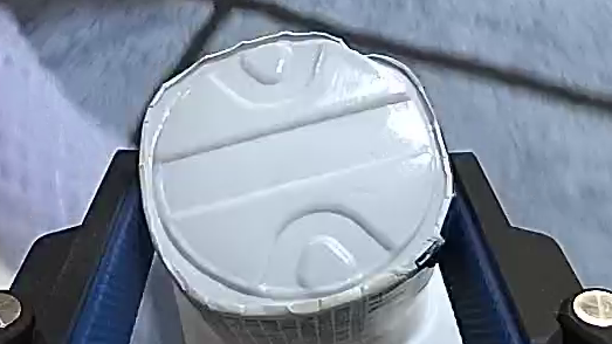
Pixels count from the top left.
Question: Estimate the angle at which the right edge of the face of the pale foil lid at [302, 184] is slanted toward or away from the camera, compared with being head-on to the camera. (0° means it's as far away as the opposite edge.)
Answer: Toward by 3 degrees

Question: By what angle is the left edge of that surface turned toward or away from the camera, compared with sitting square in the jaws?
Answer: Away by 4 degrees

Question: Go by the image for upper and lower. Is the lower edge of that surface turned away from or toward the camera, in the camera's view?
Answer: Toward

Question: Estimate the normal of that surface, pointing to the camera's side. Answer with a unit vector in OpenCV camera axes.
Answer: (-0.04, -0.39, -0.92)

